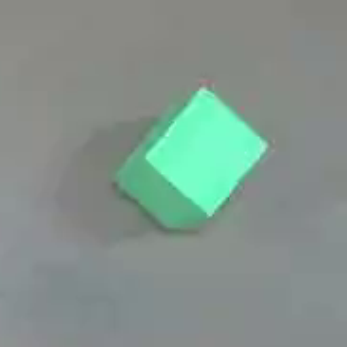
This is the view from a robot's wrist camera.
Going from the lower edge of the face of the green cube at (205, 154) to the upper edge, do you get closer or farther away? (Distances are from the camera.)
farther away
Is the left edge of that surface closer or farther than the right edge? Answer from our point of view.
closer
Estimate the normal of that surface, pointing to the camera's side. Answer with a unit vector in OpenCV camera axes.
x=0.44, y=-0.21, z=-0.88
